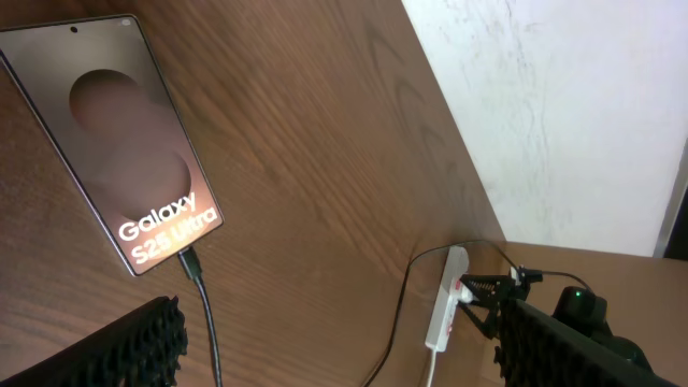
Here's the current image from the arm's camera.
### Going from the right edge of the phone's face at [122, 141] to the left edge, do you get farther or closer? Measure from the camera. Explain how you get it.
Normal (right, down, forward): (0.76, 0.08, -0.64)
Result: closer

